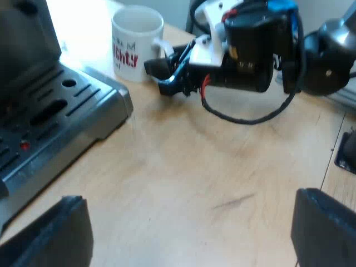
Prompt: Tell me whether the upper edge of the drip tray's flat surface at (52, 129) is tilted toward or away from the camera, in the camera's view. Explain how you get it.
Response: Normal (right, down, forward): (0.12, -0.66, -0.74)
Result: away

